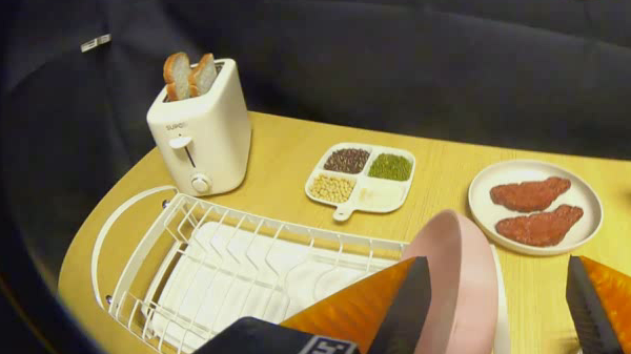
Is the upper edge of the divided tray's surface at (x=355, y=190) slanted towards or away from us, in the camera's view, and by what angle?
45° away
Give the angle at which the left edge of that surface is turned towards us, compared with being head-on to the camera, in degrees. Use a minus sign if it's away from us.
-7
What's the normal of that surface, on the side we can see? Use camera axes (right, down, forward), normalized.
[-0.15, -0.73, -0.66]
